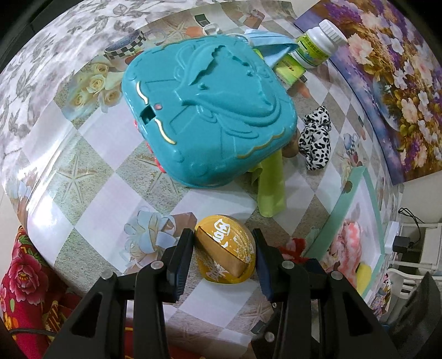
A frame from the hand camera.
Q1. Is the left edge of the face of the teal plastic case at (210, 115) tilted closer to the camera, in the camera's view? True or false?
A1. True.

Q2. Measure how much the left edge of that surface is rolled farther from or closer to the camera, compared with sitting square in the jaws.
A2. 16° closer.

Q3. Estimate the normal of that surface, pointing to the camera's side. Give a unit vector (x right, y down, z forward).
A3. x=0.29, y=-0.02, z=-0.96

